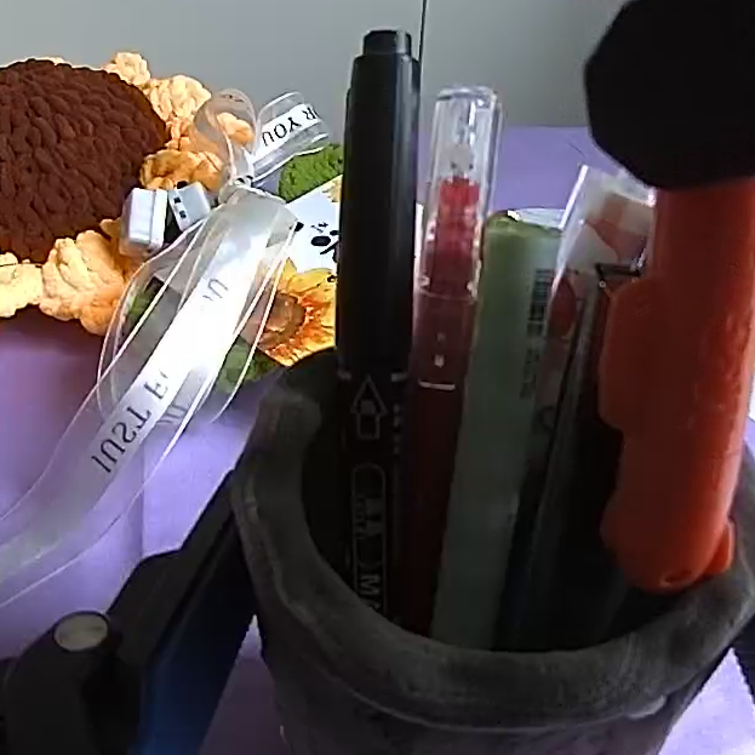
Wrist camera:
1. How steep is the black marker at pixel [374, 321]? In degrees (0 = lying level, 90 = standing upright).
63 degrees
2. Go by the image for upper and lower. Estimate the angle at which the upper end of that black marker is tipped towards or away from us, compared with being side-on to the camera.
7 degrees towards us
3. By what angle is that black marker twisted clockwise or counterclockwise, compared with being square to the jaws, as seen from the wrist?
2 degrees clockwise
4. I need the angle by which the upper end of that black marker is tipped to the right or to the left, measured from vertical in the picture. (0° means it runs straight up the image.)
2 degrees to the right
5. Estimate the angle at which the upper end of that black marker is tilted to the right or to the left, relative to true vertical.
0 degrees
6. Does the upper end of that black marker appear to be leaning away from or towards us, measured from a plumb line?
away from us
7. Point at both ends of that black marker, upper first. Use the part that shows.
[388, 29] and [372, 612]
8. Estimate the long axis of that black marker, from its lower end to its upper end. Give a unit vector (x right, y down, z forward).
[0.02, -0.98, -0.19]
